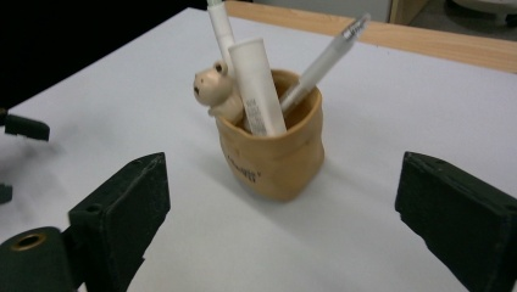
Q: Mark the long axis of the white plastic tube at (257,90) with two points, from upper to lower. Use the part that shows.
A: (244,40) and (269,137)
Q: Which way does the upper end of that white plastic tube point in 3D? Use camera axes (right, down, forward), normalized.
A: [-0.26, -0.96, -0.12]
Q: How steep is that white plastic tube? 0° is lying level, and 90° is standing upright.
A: 49°
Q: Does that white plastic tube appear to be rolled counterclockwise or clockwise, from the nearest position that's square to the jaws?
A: counterclockwise
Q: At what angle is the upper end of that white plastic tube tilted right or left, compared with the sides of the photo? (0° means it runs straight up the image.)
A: left by 15°
